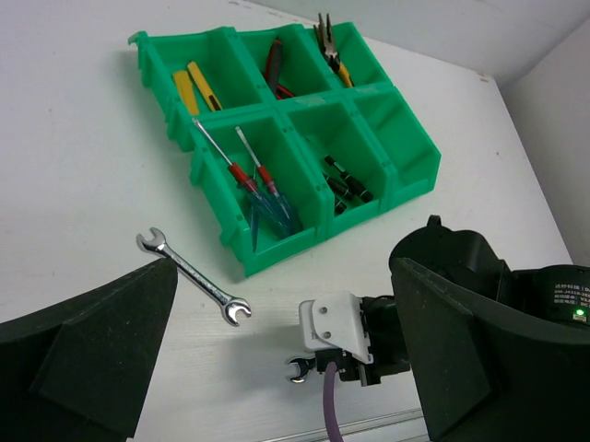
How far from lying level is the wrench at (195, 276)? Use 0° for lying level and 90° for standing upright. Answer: 0°
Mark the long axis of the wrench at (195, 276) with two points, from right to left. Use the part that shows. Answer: (247, 320) and (142, 230)
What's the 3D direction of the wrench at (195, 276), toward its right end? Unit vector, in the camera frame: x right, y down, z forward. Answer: [0.75, 0.66, 0.04]
